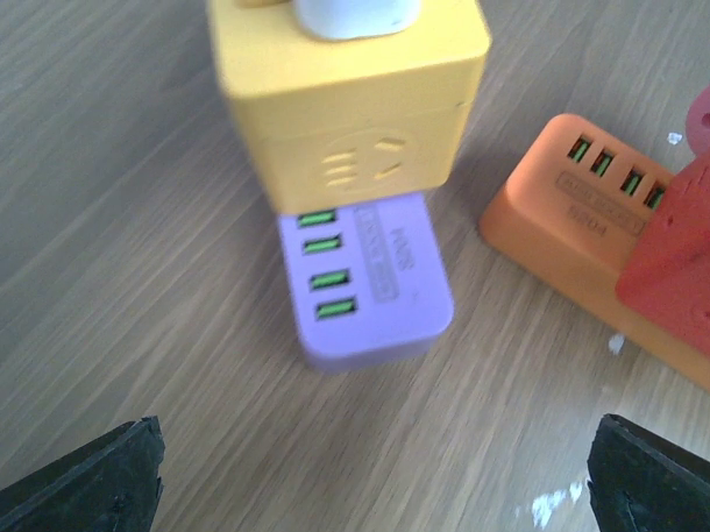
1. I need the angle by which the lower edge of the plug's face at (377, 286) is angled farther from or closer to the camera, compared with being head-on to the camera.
closer to the camera by 17 degrees
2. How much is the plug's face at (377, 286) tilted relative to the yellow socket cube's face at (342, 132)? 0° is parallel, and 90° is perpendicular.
88 degrees
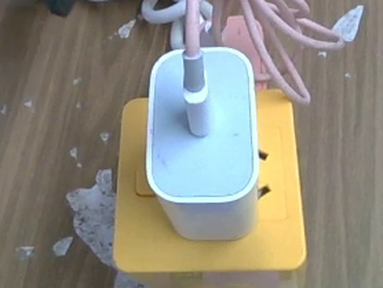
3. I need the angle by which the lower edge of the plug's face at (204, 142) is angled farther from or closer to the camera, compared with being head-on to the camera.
closer to the camera by 22 degrees
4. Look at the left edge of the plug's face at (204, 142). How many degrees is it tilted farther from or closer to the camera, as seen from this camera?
farther from the camera by 6 degrees
